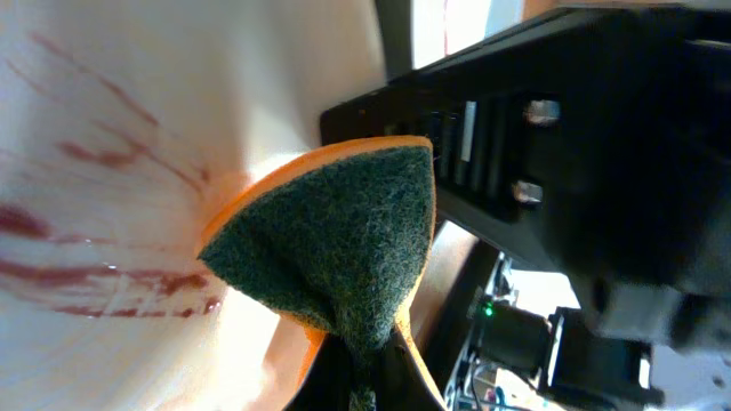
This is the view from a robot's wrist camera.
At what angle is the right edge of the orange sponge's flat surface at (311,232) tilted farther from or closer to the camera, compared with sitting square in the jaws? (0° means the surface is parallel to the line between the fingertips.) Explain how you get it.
Normal (right, down, forward): (-0.02, 0.20, -0.98)
Line between the fingertips: (1.00, 0.01, 0.00)
Result: closer to the camera by 1 deg

